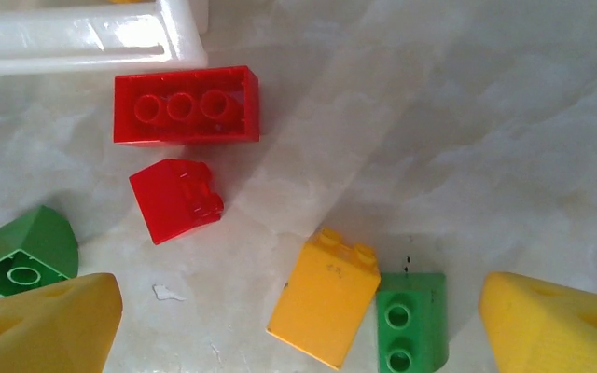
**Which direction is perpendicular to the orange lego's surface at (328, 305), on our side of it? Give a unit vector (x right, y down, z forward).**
(-0.16, 0.00, -0.99)

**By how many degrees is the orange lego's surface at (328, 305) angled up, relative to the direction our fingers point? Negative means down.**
31

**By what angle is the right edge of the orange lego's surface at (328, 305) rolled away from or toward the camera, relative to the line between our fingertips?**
9 deg toward.

